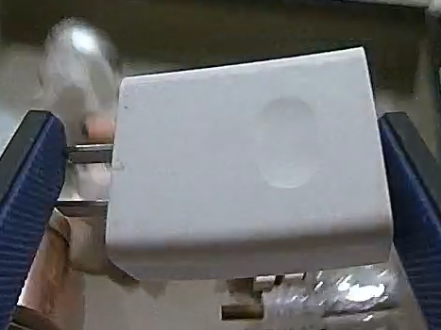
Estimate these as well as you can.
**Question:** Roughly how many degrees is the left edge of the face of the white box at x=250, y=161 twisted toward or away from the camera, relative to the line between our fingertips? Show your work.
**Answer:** Normal (right, down, forward): [-0.18, -0.39, -0.90]
Line between the fingertips: [1.00, 0.00, 0.02]
Result: 11 deg away from the camera

